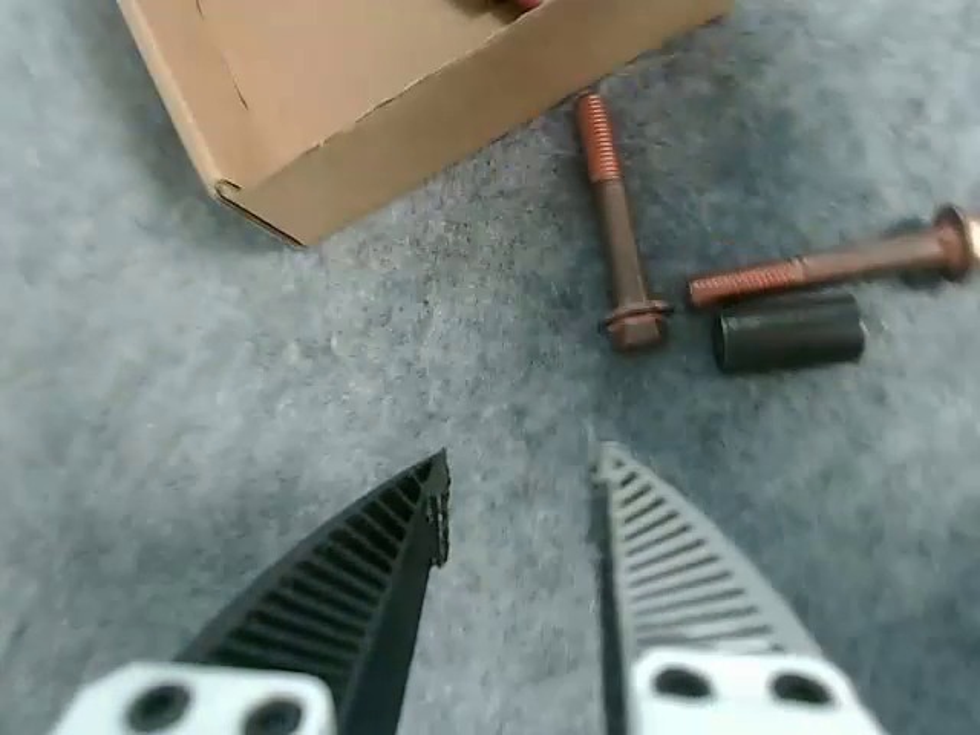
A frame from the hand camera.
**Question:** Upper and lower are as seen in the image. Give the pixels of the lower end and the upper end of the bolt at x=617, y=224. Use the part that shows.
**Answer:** x=644, y=346 and x=588, y=93

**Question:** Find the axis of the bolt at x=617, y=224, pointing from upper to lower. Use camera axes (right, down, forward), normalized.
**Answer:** x=0.16, y=0.96, z=-0.25

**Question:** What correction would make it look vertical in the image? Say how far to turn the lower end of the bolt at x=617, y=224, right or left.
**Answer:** turn it 13 deg left

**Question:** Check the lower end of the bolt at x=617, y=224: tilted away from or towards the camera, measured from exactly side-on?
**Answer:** towards the camera

